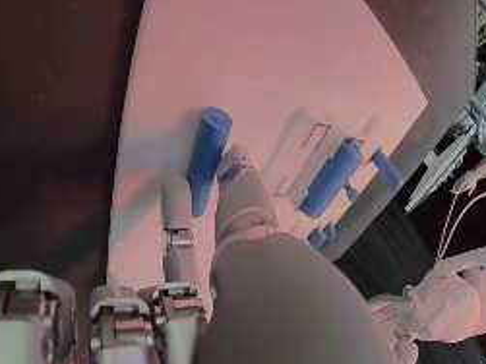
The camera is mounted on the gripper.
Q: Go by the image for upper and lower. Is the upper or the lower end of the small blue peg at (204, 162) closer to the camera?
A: Upper
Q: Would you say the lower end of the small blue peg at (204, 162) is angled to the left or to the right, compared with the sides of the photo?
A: Left
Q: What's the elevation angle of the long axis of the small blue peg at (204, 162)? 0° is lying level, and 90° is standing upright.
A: 3°
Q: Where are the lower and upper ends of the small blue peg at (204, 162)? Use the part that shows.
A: (192, 216) and (217, 108)
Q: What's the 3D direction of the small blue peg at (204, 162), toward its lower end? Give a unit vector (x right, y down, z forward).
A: x=-0.31, y=0.68, z=0.66
